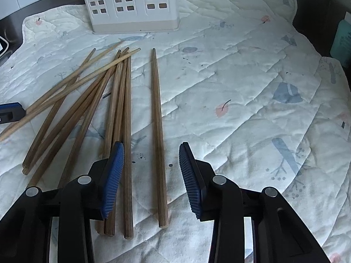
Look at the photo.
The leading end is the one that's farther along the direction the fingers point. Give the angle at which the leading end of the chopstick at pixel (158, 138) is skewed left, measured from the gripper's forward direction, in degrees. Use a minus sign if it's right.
1
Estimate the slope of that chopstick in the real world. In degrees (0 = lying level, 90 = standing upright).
1 deg
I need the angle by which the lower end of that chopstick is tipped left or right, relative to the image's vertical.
Right by 3 deg
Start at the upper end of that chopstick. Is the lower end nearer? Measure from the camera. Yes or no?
Yes
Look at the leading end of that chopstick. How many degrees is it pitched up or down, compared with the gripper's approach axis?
Up by 30 deg
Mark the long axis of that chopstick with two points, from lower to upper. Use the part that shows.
(163, 228) and (152, 48)
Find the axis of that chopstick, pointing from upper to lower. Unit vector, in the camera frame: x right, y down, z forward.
[0.11, 0.81, -0.57]
